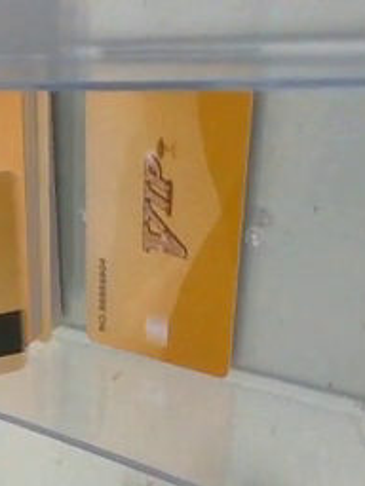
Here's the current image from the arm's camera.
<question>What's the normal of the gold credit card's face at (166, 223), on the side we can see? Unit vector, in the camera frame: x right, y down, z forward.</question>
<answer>[-0.54, 0.19, -0.82]</answer>
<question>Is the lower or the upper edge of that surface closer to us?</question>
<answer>Upper.</answer>
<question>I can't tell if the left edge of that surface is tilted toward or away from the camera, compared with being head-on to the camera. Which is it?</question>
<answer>Away.</answer>
